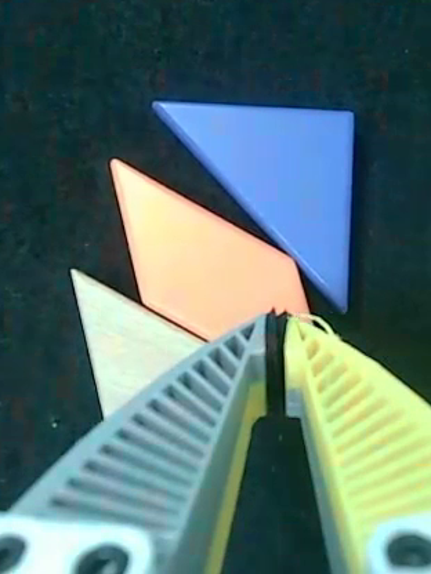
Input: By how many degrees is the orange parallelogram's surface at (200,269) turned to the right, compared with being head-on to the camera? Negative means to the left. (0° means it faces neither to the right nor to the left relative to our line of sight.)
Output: -9
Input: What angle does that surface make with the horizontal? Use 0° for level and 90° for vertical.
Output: 4°
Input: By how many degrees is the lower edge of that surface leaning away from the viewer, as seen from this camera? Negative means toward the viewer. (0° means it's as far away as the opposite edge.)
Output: -5
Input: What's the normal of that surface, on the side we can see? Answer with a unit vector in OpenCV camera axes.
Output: (-0.14, -0.06, -0.99)
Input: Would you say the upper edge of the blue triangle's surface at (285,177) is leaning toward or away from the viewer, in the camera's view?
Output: Away from the viewer
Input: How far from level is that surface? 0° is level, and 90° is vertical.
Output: 2°
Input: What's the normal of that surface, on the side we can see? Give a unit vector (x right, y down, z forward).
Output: (-0.13, -0.10, -0.99)
